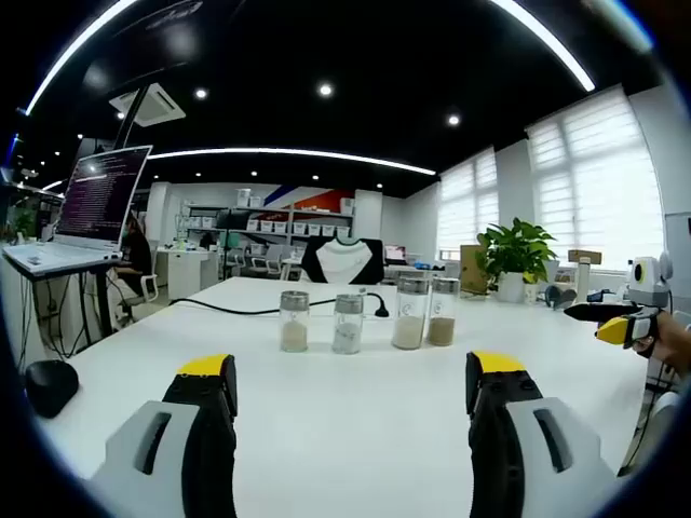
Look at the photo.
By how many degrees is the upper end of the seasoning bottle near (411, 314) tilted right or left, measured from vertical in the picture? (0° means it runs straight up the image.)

4° right

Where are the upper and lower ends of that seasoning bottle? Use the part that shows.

(413, 278) and (408, 349)

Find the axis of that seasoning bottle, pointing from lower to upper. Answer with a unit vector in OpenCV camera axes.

(0.03, -1.00, -0.01)

